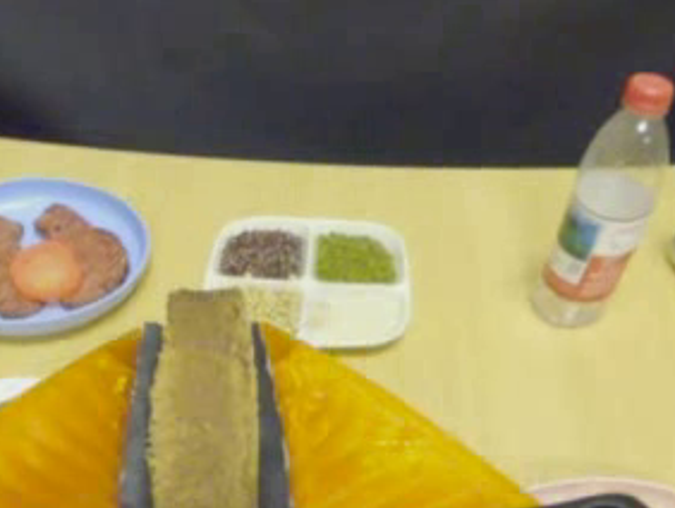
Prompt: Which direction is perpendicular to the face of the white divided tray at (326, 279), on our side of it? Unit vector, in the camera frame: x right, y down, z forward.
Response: [0.07, -0.74, -0.67]

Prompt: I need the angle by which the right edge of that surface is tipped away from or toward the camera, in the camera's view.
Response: away from the camera by 6 degrees

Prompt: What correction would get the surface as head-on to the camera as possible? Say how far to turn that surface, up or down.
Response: turn it down by 45 degrees

